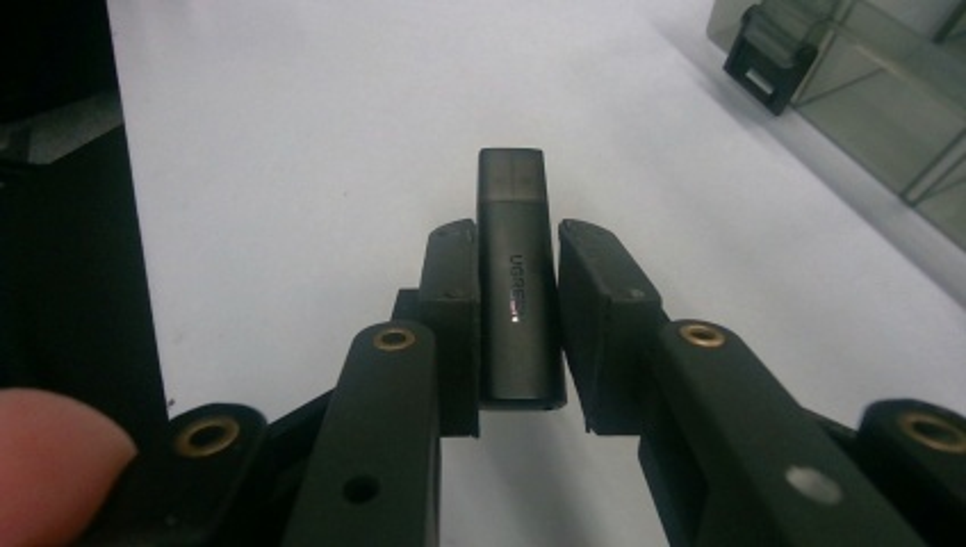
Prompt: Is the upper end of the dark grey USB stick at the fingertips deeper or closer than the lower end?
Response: deeper

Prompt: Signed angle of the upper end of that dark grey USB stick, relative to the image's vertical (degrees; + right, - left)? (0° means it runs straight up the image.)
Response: -4

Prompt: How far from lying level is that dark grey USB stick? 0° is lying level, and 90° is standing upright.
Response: 2°

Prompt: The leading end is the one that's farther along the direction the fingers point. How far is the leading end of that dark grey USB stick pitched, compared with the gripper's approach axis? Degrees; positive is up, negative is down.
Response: 41

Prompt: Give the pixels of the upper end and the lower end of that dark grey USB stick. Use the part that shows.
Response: 507,147 and 526,408

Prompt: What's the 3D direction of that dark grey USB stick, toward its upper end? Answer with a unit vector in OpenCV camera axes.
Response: (-0.03, -0.85, 0.52)

